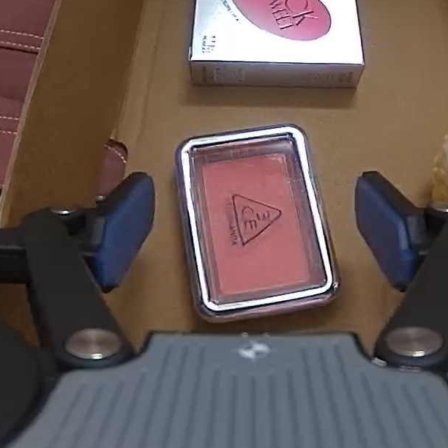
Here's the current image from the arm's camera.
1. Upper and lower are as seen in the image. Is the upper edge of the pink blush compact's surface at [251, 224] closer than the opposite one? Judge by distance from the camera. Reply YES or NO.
NO
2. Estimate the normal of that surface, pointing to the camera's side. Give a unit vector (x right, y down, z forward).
x=-0.02, y=-0.26, z=-0.96
